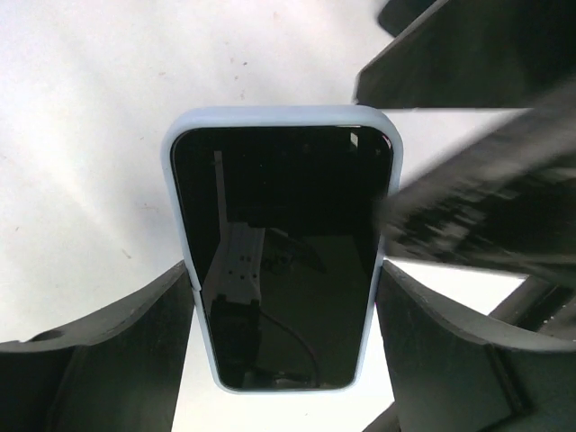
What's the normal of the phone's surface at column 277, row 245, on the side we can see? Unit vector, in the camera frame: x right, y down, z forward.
[0.01, 0.48, -0.88]
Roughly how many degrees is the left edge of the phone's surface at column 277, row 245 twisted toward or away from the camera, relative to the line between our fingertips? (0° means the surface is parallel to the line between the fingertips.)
1° toward
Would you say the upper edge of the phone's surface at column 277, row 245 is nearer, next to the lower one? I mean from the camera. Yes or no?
Yes
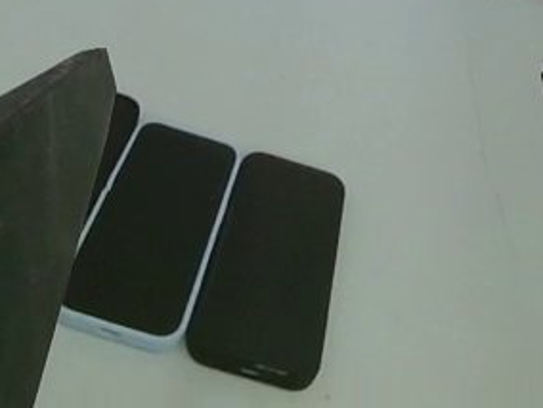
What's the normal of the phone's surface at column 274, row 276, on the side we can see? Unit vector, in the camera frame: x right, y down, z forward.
[0.24, -0.60, -0.77]
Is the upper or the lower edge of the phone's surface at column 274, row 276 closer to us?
Lower
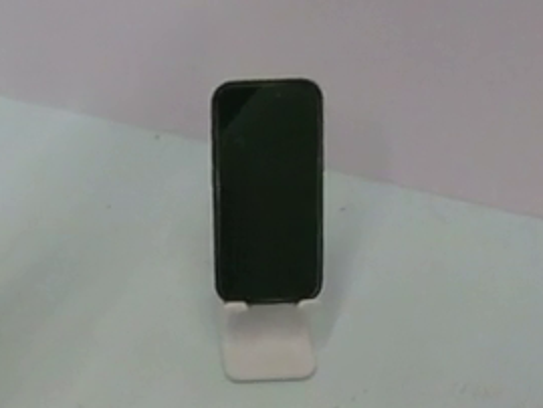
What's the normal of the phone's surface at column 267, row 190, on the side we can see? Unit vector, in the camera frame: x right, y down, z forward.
[0.06, 0.05, -1.00]
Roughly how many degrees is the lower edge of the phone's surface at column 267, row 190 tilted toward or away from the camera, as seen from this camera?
2° away
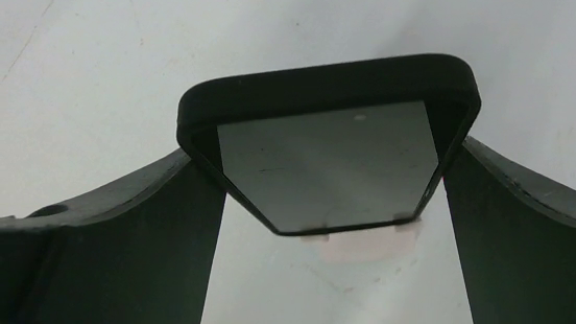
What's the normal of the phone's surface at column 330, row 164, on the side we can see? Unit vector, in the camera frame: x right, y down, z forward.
[0.04, 0.95, -0.32]
